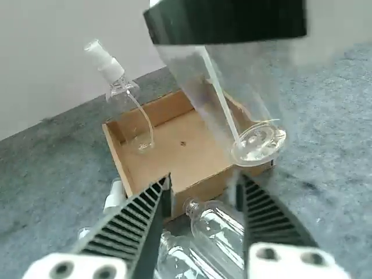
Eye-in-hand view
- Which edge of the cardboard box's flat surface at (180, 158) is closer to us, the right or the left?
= right
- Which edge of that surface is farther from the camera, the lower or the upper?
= upper
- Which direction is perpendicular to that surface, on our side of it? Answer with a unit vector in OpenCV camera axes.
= x=-0.19, y=-0.70, z=-0.69
